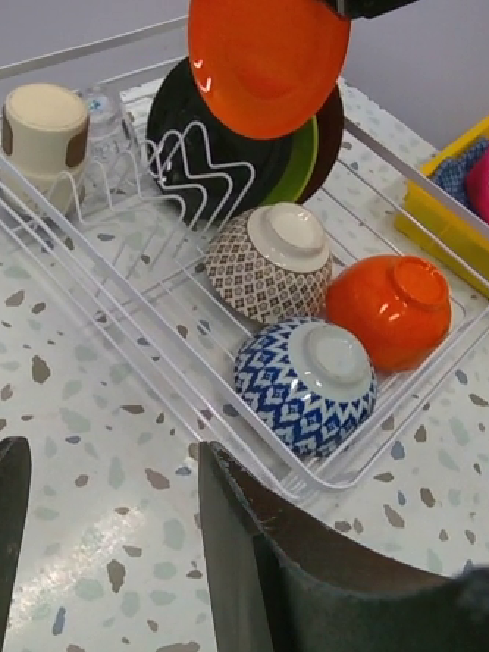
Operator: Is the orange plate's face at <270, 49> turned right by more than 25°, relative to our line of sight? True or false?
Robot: False
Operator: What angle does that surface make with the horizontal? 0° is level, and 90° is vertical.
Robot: 90°
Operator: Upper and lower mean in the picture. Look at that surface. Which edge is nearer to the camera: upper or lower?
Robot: Upper
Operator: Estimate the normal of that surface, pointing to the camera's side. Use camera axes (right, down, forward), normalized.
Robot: (-0.70, 0.38, -0.61)
